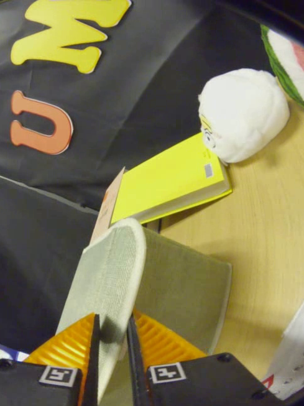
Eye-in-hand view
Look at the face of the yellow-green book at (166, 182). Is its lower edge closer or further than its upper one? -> closer
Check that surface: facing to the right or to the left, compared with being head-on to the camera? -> to the left
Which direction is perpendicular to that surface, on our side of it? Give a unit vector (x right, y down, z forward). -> [-0.62, -0.49, -0.61]
